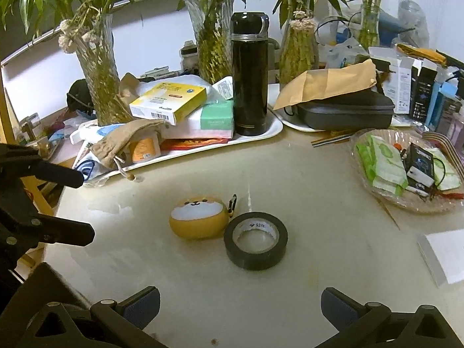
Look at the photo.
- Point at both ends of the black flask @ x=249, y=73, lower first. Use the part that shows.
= x=251, y=135 and x=248, y=12
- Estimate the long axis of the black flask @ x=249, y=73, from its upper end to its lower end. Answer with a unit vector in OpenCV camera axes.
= x=0.06, y=0.80, z=0.60
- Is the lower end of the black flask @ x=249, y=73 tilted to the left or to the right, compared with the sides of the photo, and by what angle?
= Right by 1 degree
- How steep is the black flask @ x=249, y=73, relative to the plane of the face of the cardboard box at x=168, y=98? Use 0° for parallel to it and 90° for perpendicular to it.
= 80 degrees
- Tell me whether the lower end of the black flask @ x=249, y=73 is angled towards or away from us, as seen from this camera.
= Away
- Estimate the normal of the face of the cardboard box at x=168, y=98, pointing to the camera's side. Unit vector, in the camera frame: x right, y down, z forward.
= x=-0.02, y=-0.68, z=-0.73
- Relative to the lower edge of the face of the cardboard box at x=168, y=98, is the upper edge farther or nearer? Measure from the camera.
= Farther
